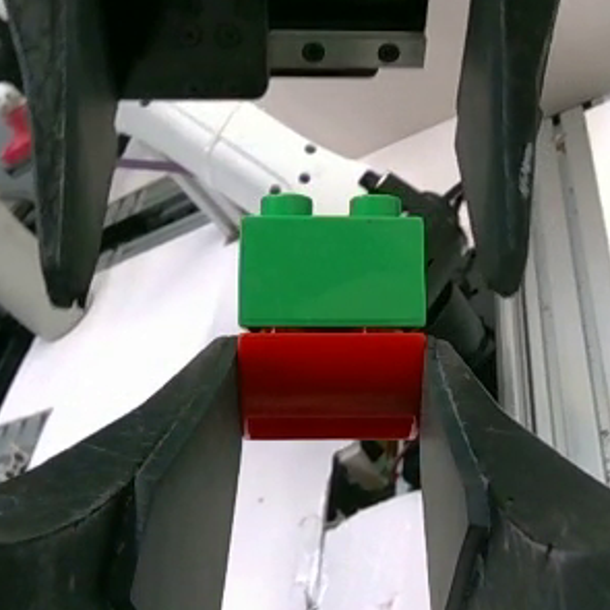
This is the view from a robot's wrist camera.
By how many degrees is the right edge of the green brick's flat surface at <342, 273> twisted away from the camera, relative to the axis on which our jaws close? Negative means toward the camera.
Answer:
4
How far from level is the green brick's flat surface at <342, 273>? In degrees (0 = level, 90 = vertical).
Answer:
56 degrees.
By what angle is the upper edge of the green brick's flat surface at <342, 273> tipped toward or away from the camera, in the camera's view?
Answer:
Away by 2 degrees.
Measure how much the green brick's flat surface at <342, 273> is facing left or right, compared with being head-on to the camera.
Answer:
Right by 2 degrees.
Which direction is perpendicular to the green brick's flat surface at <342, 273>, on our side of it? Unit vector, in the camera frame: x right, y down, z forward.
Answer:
[0.00, 0.01, -1.00]
